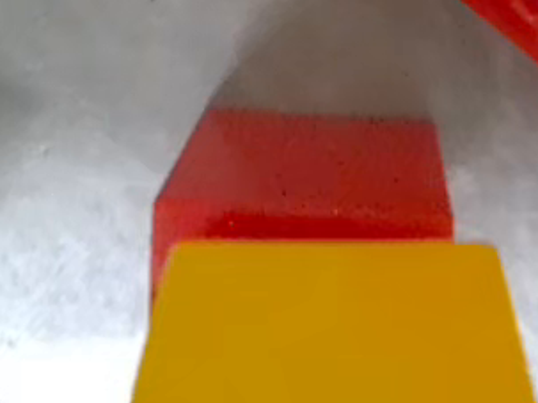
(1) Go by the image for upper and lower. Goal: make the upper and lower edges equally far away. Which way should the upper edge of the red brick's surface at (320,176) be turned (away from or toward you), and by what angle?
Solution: Turn it 69 deg toward me.
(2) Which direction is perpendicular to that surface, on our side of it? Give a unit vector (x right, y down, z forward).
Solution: [0.03, -0.93, -0.38]
